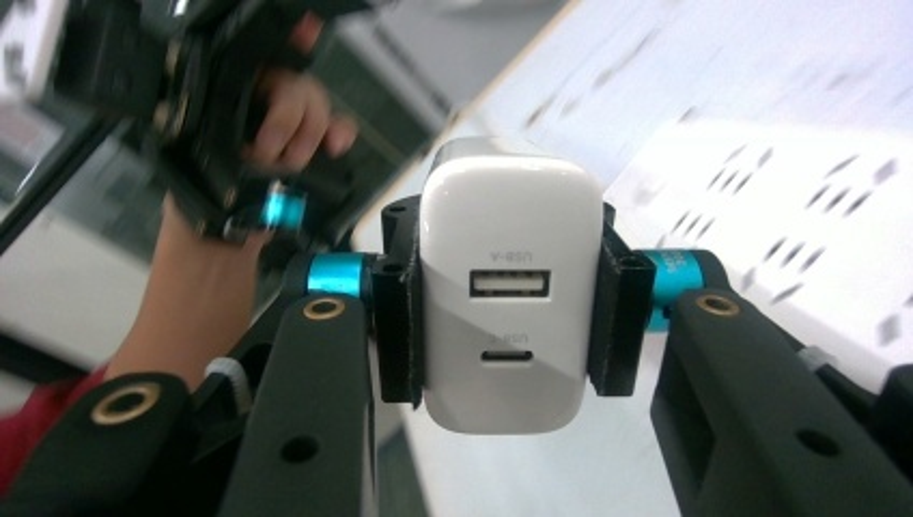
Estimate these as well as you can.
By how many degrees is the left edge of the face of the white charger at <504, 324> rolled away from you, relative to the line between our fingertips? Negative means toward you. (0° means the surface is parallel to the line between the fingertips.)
1
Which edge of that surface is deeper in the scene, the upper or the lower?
the lower edge
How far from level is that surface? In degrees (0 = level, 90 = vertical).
72°
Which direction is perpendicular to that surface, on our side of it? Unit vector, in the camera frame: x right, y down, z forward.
(-0.02, 0.29, -0.96)
